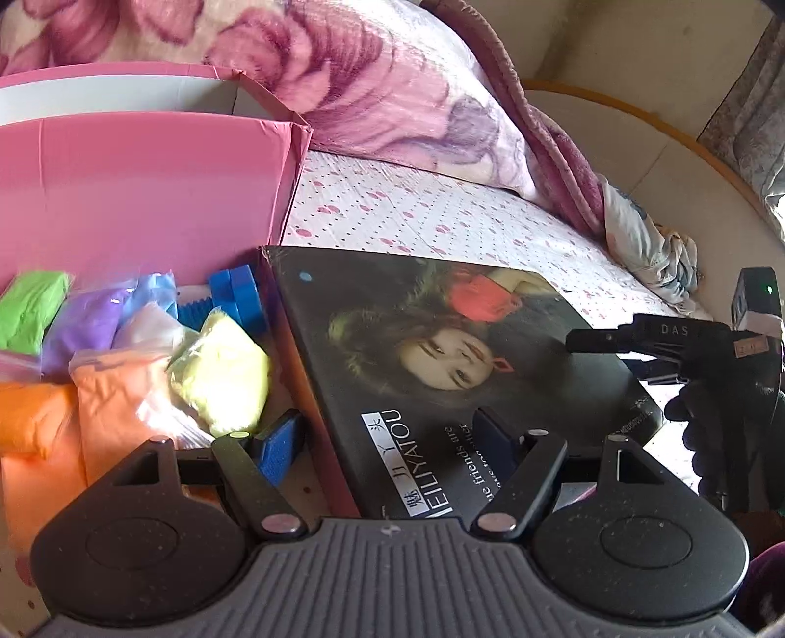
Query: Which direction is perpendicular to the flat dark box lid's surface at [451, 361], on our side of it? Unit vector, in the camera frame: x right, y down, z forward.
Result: [0.36, -0.77, -0.53]
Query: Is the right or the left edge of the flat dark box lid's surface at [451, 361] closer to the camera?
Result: Left.
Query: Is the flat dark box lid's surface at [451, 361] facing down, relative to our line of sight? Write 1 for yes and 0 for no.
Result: 0
